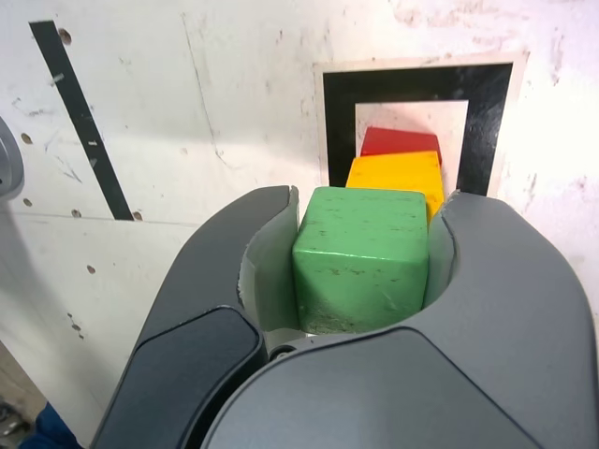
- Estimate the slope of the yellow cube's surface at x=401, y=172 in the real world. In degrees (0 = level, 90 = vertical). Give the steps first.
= Normal (right, down, forward): x=-0.19, y=-0.82, z=-0.54
Up: x=-0.24, y=0.54, z=-0.81
Result: 88°
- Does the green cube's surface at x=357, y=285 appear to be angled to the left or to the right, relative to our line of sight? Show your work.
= Normal (right, down, forward): x=-0.23, y=0.50, z=-0.83
Result: Left
